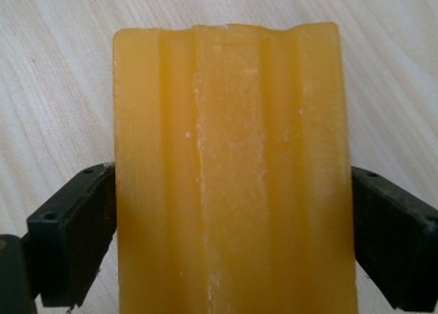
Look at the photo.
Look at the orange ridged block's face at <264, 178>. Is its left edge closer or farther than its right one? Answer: closer
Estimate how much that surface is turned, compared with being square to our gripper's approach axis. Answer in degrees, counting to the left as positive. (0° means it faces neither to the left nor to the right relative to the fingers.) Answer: -5
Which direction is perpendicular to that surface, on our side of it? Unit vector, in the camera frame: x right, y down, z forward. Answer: [0.16, -0.03, -0.99]
